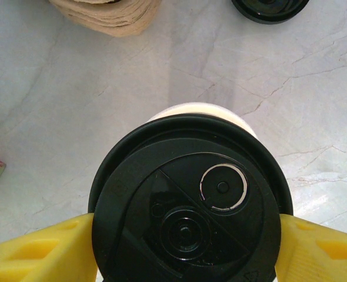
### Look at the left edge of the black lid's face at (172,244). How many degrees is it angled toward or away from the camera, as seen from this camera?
3 degrees away.

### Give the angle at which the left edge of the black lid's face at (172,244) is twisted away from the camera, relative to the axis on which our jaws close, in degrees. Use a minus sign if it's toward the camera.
0

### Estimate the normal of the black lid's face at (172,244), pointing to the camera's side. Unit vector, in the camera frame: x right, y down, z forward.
[-0.05, 0.02, -1.00]

